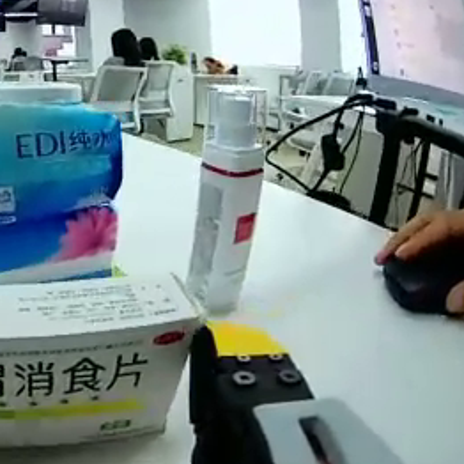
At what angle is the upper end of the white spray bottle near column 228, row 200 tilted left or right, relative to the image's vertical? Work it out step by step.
Ends: upper column 234, row 85; lower column 207, row 314
Result: Right by 7 deg.

